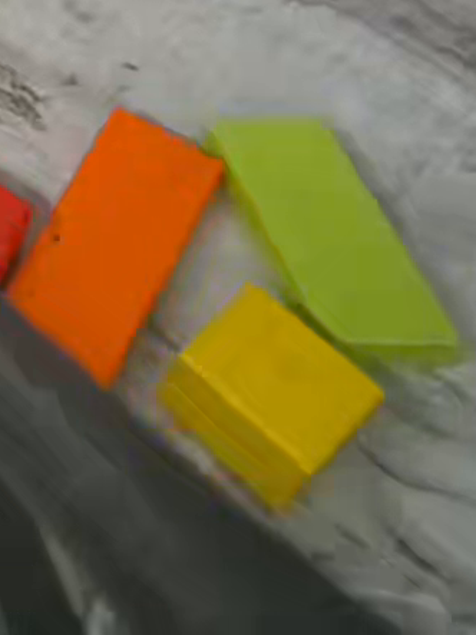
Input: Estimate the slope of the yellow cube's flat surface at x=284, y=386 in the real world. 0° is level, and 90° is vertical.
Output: 2 degrees
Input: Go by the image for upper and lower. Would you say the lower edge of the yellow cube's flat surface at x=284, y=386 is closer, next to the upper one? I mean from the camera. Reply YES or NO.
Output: YES
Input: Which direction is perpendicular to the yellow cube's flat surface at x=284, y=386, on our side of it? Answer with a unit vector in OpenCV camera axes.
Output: (0.28, -0.39, -0.88)
